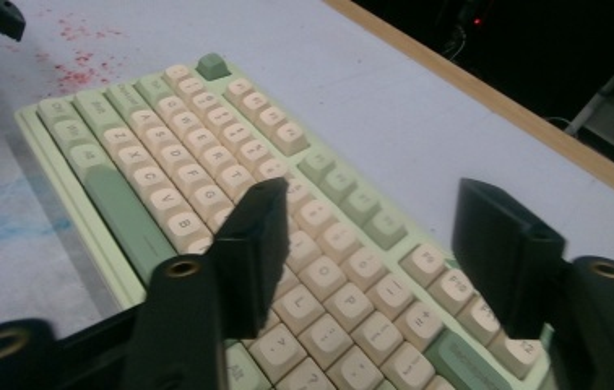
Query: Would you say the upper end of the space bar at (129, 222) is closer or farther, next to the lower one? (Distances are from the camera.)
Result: farther
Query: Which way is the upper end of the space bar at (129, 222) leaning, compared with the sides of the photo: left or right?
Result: left
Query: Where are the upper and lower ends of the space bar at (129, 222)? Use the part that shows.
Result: (93, 168) and (163, 272)
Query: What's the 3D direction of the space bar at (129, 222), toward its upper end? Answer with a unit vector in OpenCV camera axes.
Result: x=-0.64, y=-0.62, z=0.45
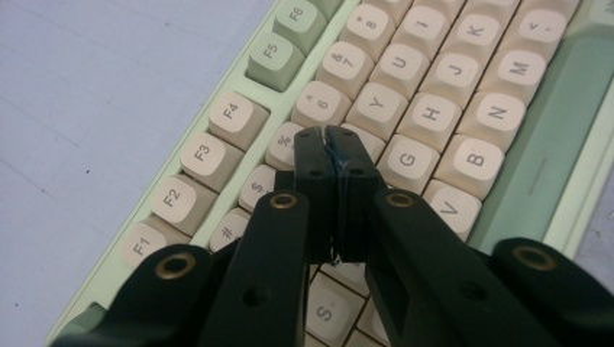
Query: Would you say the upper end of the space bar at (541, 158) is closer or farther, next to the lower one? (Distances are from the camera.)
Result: farther
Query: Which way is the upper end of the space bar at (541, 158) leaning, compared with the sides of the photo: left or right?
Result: right
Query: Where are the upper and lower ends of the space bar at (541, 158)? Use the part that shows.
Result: (599, 39) and (495, 256)
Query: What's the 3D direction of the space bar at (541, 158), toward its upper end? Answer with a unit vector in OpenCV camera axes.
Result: x=0.51, y=-0.84, z=0.16
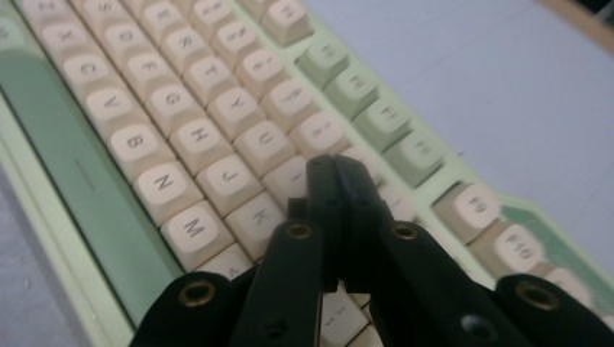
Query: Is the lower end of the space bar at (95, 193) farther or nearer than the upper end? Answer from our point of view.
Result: nearer
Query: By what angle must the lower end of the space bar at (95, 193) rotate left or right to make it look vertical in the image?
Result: turn it left by 30 deg
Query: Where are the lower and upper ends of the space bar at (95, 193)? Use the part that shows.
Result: (161, 308) and (16, 56)
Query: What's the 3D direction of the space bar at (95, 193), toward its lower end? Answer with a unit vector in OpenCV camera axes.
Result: x=0.61, y=0.75, z=-0.25
